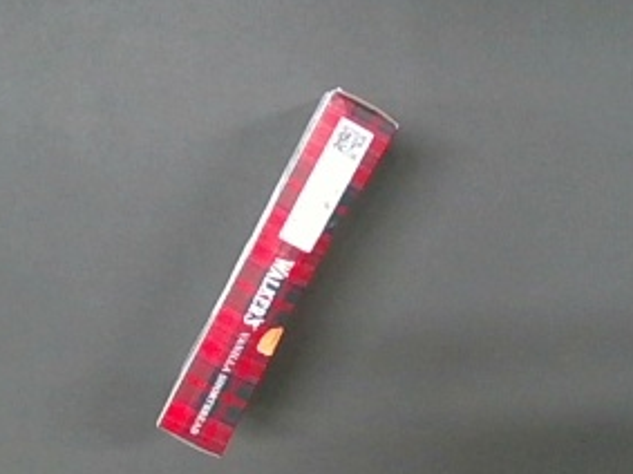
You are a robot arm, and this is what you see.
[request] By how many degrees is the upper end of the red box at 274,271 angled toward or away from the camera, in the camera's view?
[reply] toward the camera by 10 deg
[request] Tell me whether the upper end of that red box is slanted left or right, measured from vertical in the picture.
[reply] right
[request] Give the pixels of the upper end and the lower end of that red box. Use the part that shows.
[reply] 361,99 and 187,443
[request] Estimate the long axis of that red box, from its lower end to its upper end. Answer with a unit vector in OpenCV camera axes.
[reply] (0.45, -0.88, -0.12)
